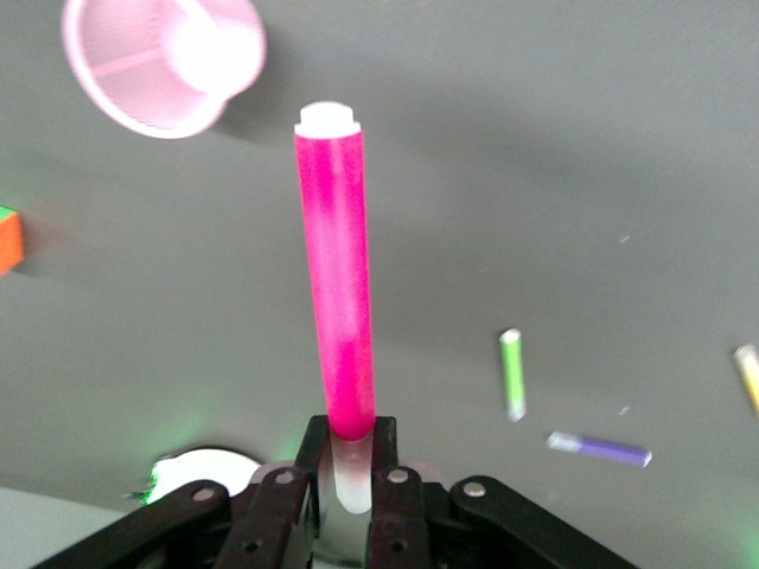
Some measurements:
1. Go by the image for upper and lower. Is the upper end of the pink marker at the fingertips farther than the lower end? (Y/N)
N
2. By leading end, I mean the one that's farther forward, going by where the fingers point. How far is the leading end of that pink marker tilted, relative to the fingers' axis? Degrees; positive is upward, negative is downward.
-66
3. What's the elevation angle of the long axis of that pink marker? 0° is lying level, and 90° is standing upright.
6°
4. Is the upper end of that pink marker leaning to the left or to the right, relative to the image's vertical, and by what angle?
left by 5°
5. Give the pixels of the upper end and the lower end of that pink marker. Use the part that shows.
column 322, row 102 and column 361, row 510
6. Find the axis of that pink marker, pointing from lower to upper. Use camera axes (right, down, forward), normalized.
x=-0.04, y=-0.88, z=-0.47
